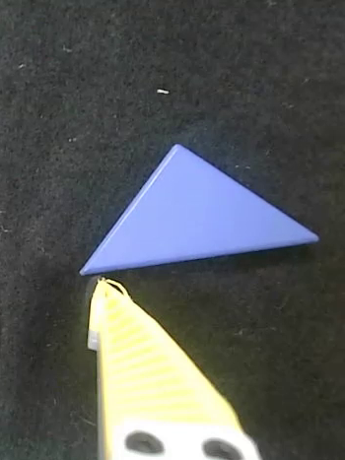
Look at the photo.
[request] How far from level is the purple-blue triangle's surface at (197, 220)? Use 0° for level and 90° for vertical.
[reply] 2 deg
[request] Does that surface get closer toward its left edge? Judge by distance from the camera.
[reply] yes
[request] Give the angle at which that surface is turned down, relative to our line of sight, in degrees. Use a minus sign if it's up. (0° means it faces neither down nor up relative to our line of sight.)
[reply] -6
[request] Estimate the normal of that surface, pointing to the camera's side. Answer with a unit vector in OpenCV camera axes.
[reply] x=0.19, y=-0.08, z=-0.98
